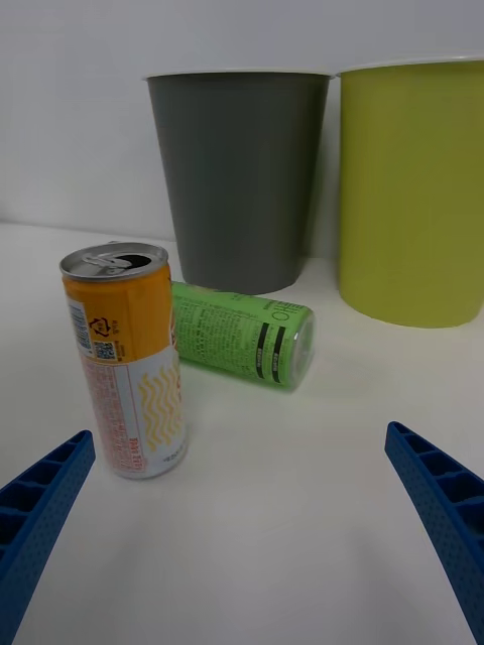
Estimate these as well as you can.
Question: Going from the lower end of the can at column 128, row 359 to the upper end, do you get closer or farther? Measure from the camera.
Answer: closer

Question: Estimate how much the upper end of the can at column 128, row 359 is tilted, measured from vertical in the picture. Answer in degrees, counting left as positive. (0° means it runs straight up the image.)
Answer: 10

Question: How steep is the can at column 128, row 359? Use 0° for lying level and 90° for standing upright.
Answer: 89°

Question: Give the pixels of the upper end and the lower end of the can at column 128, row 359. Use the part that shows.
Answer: column 107, row 243 and column 149, row 476

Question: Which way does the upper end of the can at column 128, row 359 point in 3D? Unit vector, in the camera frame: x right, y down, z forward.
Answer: [-0.01, -0.88, -0.47]

